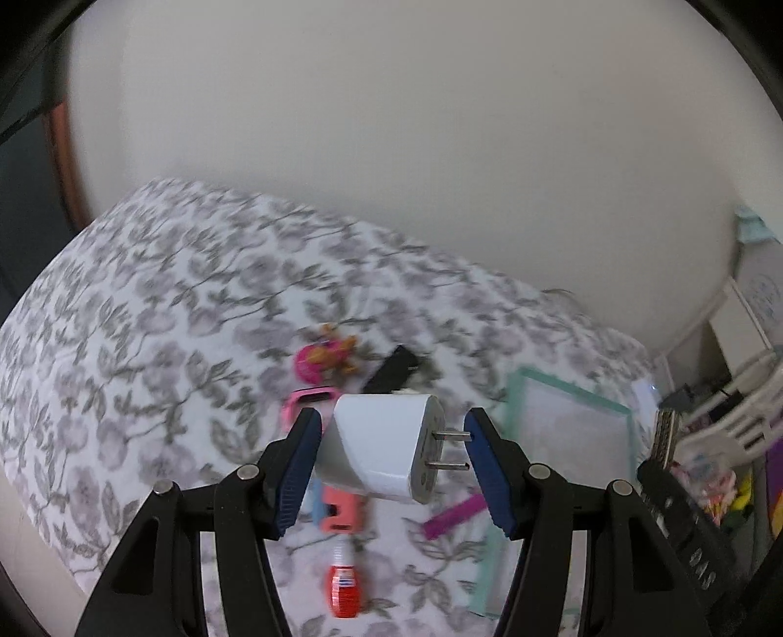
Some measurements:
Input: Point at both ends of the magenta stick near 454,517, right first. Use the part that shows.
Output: 484,499 and 422,533
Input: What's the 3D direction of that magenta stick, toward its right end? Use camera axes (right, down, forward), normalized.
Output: x=0.88, y=-0.15, z=0.45
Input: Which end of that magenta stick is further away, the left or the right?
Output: Right.
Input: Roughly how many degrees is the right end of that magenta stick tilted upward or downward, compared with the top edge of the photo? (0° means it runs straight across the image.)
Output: Up by 29 deg.
